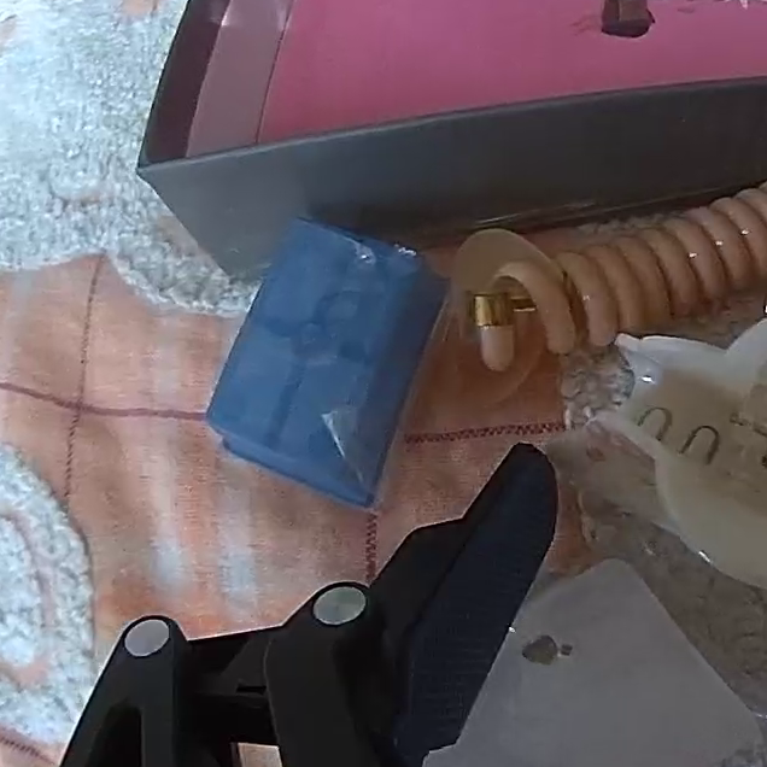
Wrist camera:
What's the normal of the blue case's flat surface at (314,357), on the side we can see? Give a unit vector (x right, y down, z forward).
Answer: x=-0.29, y=-0.33, z=-0.90
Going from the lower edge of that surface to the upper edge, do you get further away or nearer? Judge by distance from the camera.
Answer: further away
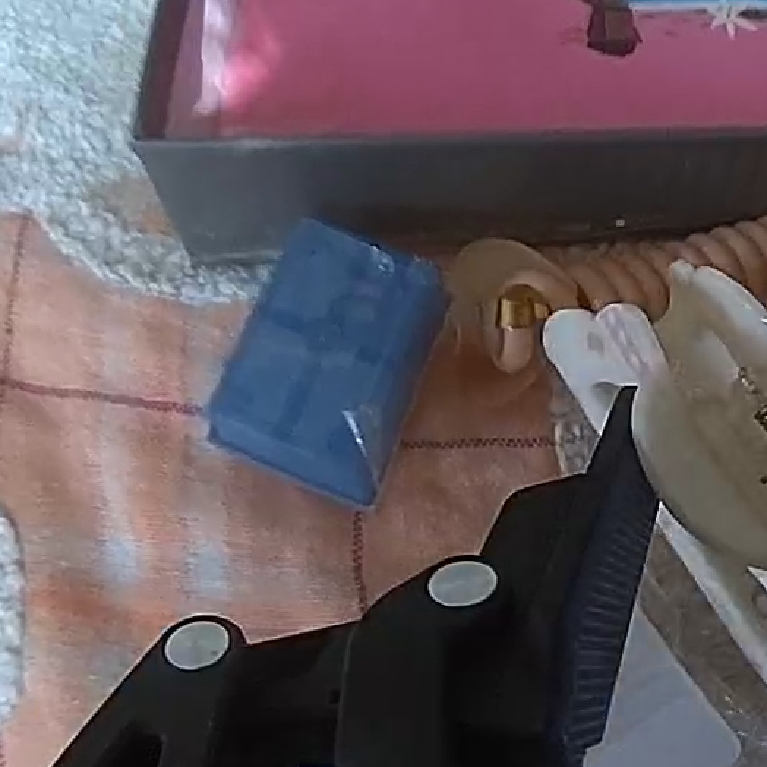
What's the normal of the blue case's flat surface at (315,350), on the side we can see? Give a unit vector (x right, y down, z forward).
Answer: x=-0.07, y=-0.36, z=-0.93
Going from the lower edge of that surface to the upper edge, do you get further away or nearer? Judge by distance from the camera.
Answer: further away
